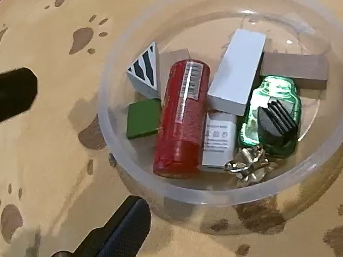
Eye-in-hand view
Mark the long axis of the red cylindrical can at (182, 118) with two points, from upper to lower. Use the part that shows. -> (193, 59) and (174, 178)
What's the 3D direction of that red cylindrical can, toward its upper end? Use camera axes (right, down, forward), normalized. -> x=0.16, y=-0.93, z=0.34
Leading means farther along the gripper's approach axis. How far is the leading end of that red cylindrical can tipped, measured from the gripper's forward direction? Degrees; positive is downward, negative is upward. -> -51
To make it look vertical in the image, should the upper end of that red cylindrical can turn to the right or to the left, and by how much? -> Turn it left by 9 degrees
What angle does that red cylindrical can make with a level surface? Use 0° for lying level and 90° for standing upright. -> 3 degrees
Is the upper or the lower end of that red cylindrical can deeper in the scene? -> Upper
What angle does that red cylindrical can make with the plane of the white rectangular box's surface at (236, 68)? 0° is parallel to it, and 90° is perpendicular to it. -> 12 degrees
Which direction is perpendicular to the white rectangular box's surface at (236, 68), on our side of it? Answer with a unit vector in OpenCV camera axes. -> x=-0.13, y=-0.55, z=-0.83
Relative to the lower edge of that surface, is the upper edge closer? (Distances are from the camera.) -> No
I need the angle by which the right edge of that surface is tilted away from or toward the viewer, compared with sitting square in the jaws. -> Away by 8 degrees
